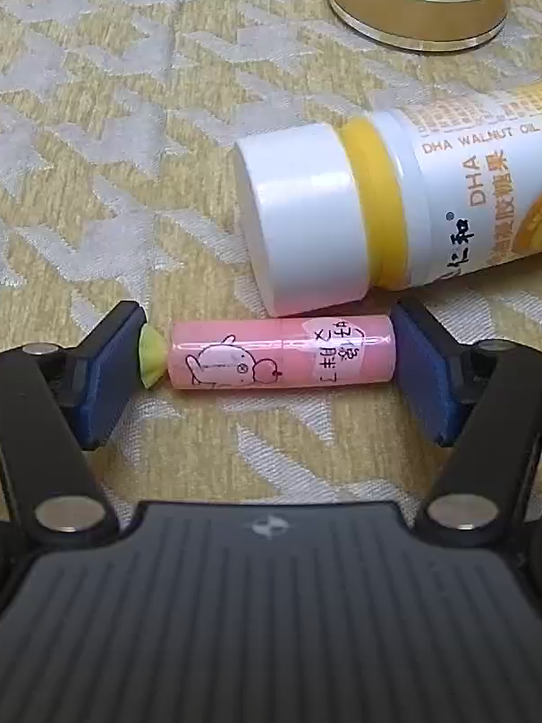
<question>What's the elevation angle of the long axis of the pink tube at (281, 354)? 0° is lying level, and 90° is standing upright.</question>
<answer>3 degrees</answer>
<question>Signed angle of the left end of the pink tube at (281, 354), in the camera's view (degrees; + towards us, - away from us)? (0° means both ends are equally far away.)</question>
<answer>-2</answer>
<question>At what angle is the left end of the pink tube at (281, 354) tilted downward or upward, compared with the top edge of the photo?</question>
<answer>3 degrees down</answer>
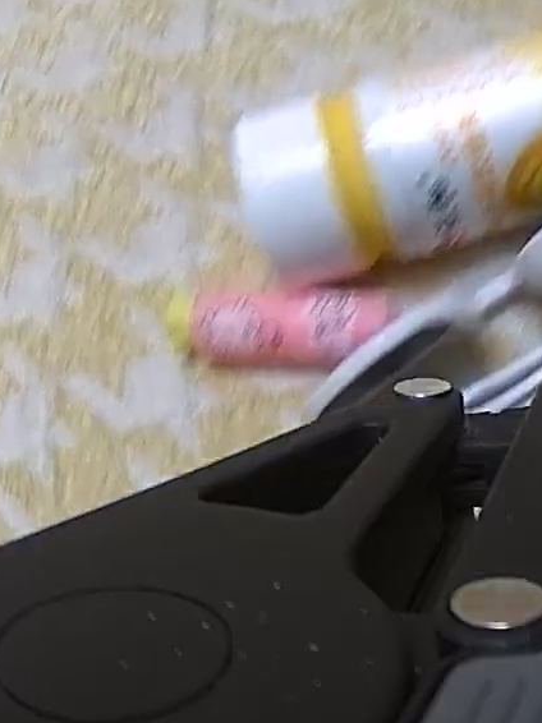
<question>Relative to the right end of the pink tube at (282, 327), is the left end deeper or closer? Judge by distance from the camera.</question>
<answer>Deeper</answer>
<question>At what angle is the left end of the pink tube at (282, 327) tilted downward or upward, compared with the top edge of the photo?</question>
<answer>3 degrees down</answer>
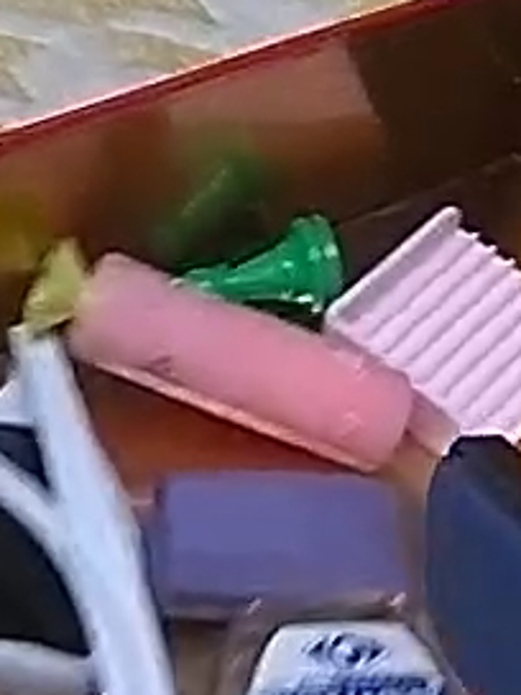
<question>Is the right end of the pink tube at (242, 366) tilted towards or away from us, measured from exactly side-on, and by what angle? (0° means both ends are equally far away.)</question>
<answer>11 degrees away</answer>
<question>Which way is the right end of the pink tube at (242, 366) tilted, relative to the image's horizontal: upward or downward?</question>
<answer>Down</answer>
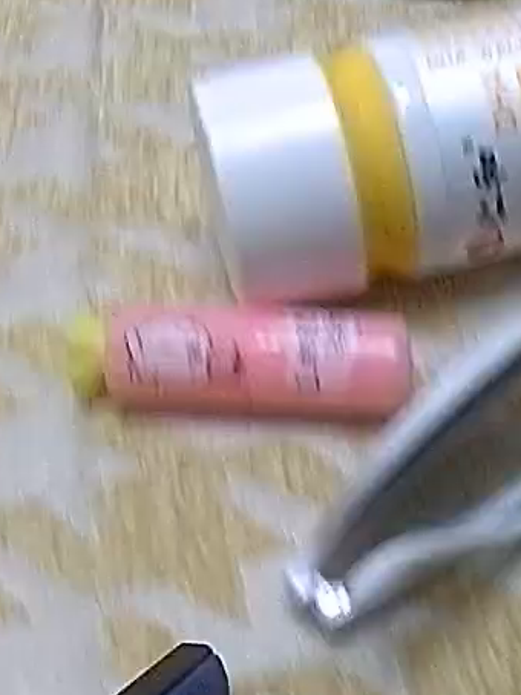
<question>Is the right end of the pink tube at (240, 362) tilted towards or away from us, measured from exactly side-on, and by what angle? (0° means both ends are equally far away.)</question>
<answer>10 degrees towards</answer>
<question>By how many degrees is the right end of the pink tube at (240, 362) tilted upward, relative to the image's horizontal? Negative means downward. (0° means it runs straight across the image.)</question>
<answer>-4</answer>
